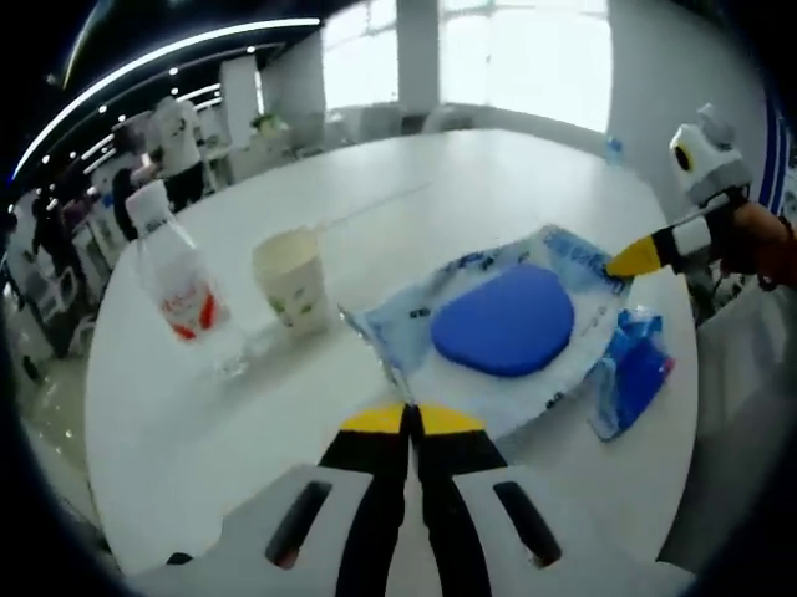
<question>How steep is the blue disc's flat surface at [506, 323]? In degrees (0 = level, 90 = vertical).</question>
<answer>1 deg</answer>
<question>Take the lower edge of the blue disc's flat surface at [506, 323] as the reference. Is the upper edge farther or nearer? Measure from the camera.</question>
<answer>farther</answer>
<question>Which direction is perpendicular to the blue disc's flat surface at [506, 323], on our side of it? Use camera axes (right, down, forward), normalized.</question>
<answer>[-0.03, -0.72, -0.69]</answer>
